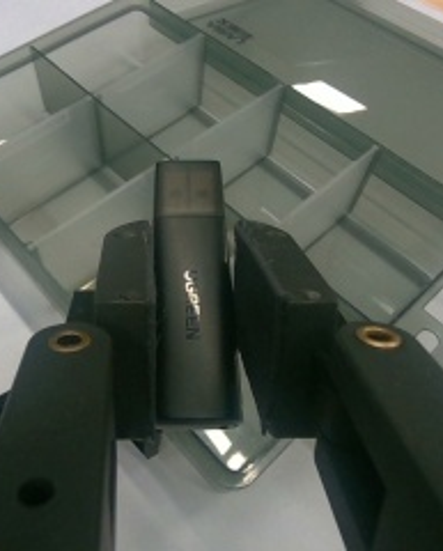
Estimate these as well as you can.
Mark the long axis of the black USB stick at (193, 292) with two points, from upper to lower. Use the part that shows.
(188, 160) and (199, 426)
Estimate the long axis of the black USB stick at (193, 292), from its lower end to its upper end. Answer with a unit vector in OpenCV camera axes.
(-0.06, -0.86, 0.51)
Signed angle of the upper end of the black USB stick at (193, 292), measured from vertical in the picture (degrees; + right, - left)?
-2
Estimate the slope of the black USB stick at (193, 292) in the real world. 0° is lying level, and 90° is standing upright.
0°
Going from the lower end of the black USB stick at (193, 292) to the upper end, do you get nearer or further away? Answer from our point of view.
further away
